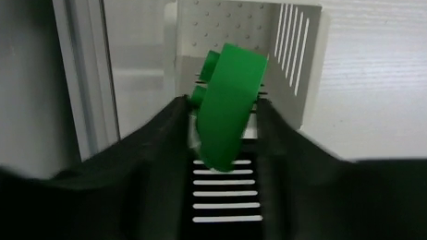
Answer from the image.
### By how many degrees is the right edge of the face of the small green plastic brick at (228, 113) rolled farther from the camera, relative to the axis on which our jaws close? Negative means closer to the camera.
6

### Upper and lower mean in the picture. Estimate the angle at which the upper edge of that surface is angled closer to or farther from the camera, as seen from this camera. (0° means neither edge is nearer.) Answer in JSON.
{"direction": "farther", "degrees": 3}

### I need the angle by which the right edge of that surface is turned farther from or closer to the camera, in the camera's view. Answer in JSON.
{"direction": "farther", "degrees": 5}

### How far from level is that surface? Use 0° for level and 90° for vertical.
34°

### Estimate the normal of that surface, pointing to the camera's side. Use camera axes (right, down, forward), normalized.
(0.05, -0.03, -1.00)

